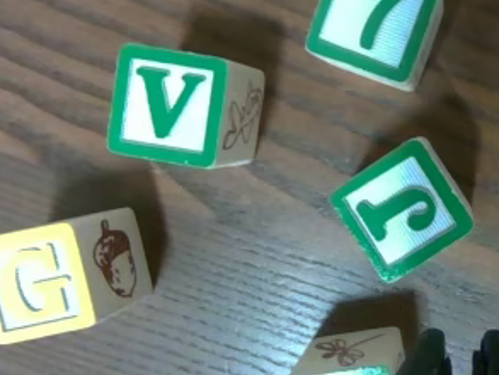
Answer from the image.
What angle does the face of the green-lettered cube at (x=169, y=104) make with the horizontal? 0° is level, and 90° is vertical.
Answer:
1°
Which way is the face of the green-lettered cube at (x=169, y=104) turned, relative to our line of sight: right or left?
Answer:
left
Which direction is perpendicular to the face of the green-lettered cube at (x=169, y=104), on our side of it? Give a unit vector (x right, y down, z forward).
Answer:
x=-0.34, y=0.09, z=-0.94
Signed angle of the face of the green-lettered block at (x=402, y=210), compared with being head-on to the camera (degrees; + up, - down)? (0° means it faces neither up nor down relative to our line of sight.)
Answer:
-8
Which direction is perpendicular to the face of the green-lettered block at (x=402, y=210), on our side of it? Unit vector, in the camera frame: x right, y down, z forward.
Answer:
x=-0.35, y=0.09, z=-0.93
